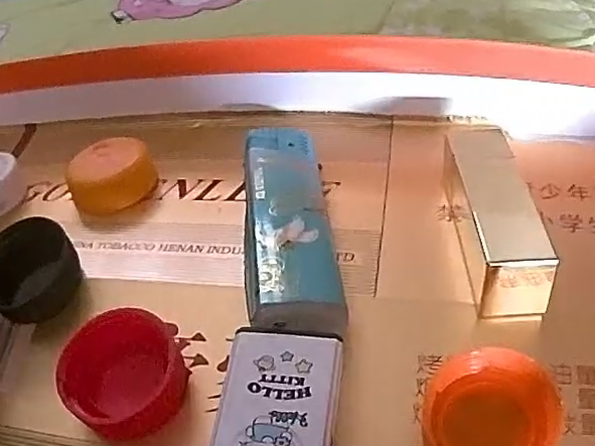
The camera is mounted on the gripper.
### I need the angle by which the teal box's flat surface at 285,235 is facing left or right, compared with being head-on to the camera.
Left by 5°.

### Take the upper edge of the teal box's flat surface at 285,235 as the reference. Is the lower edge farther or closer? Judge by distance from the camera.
Closer.

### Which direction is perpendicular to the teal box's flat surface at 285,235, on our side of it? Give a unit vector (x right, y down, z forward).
[-0.04, -0.77, -0.63]

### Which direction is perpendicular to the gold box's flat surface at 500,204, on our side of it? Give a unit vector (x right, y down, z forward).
[-0.18, -0.76, -0.63]

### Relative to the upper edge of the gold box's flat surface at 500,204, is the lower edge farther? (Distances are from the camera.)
No.

